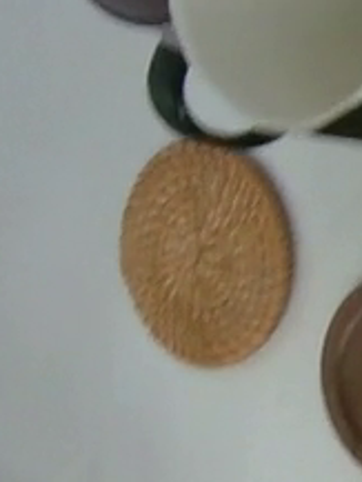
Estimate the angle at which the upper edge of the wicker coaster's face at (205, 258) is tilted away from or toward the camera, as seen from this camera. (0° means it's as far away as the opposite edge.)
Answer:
3° away from the camera.
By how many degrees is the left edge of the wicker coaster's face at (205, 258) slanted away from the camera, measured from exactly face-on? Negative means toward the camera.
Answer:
52
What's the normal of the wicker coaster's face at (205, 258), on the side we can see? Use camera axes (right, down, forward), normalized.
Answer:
[-0.80, -0.05, -0.60]
